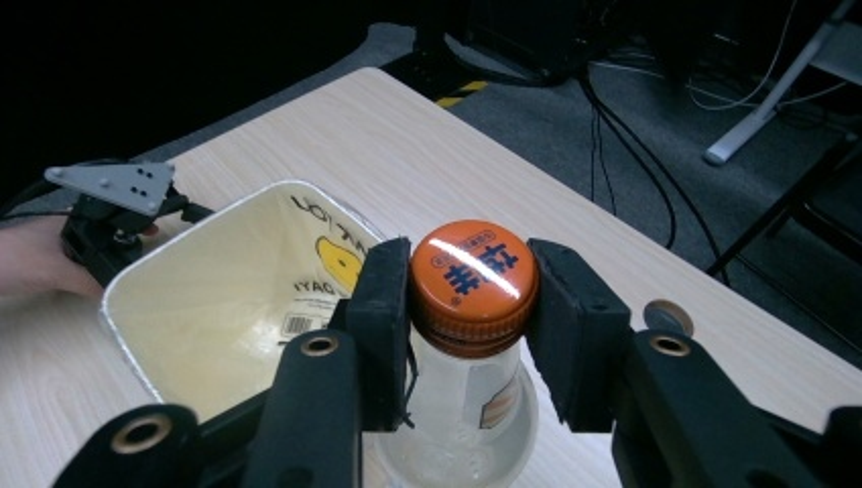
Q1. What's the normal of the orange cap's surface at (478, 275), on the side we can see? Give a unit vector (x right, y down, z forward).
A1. (0.02, -0.65, -0.76)

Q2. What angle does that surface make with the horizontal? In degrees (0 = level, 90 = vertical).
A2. 4 deg

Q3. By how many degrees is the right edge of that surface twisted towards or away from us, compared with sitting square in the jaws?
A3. 1 deg away from us

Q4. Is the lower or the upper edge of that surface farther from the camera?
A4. the upper edge

